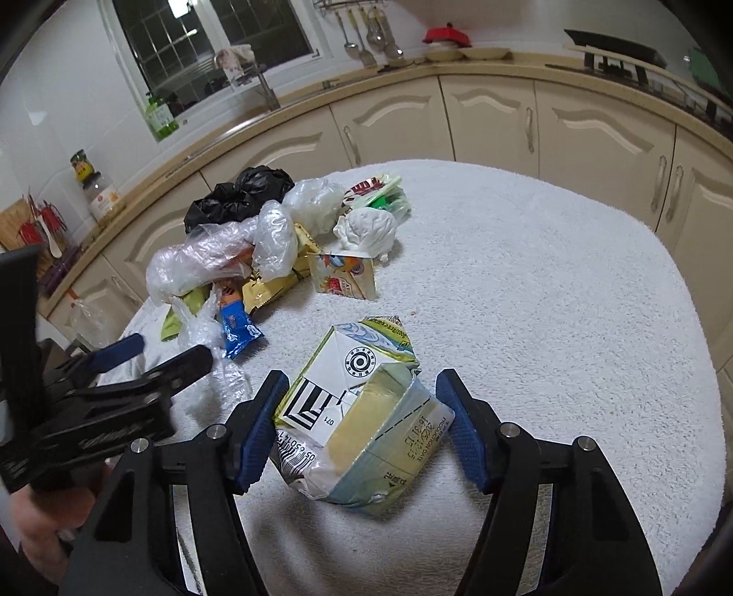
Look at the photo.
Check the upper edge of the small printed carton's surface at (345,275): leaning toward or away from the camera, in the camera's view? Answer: toward
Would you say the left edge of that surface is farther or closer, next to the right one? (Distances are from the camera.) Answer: farther
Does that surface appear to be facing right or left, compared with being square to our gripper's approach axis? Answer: left
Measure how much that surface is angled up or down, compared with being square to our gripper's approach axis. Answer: down by 17 degrees
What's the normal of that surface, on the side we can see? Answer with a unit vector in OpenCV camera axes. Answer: [-0.48, 0.45, -0.75]
